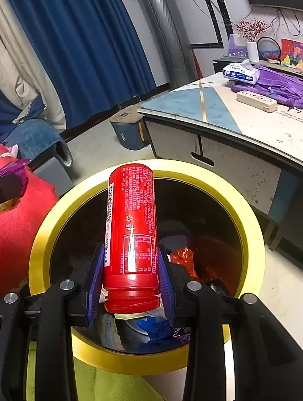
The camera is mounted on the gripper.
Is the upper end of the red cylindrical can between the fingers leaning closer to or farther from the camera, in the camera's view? Farther from the camera.
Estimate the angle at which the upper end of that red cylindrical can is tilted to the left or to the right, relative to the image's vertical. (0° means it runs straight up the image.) 0 degrees.
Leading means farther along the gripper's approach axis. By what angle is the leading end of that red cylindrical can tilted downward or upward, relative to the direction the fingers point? Upward by 47 degrees.
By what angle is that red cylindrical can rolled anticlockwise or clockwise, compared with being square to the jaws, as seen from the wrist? 0 degrees.
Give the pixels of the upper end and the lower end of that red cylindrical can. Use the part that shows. <130, 163> and <131, 313>
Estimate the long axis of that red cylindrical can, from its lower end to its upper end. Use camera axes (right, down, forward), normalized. (-0.06, -0.87, 0.49)
